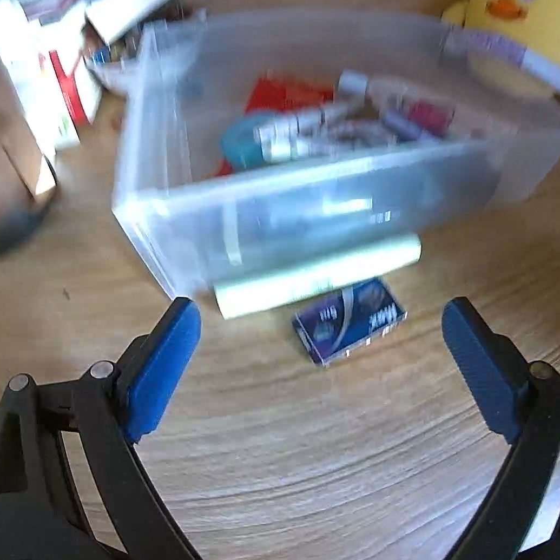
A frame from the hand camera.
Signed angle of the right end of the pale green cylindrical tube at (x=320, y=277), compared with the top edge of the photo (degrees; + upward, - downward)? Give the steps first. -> Ends: right (x=421, y=243); left (x=217, y=307)
Result: 17
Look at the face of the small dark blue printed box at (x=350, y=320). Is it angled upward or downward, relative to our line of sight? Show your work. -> Normal (right, down, forward): x=-0.03, y=-0.44, z=-0.90
Result: up
